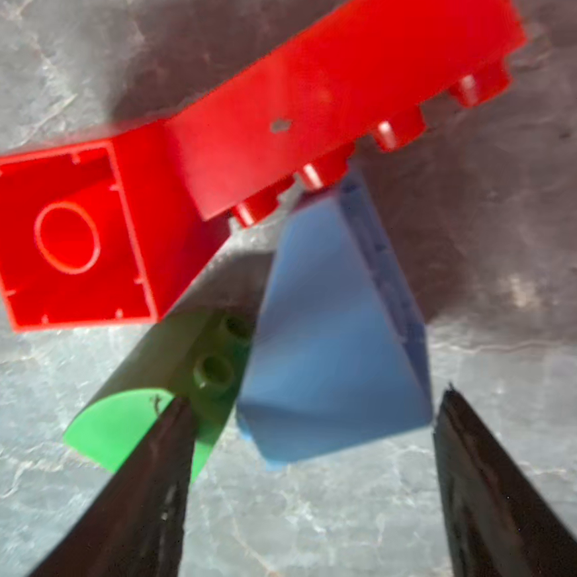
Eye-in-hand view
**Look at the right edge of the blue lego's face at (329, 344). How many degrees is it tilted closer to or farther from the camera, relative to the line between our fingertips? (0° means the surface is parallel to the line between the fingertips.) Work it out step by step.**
Normal (right, down, forward): x=-0.19, y=0.44, z=-0.88
Line between the fingertips: x=1.00, y=0.00, z=-0.04
Result: 9° closer

